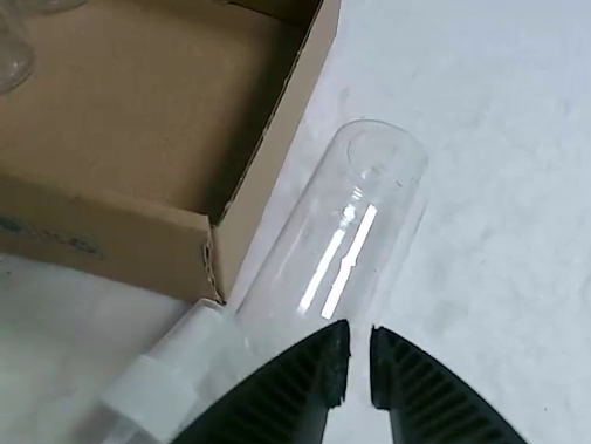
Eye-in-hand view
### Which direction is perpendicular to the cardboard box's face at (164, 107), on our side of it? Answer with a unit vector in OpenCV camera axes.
[0.03, -0.52, -0.85]

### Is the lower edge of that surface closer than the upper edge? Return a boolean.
true

